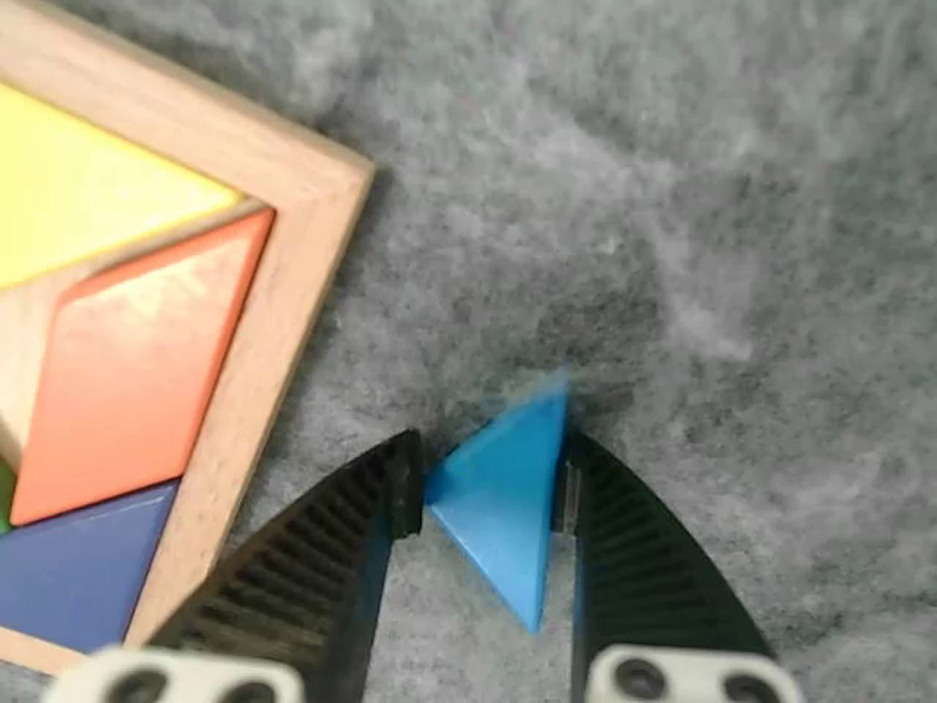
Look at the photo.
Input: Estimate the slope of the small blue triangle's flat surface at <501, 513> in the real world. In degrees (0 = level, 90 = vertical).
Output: 23 deg
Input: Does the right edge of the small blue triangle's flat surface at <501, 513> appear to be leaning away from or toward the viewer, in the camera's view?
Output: toward the viewer
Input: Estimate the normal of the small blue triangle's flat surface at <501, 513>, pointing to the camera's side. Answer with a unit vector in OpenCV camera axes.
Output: [-0.18, 0.06, -0.98]
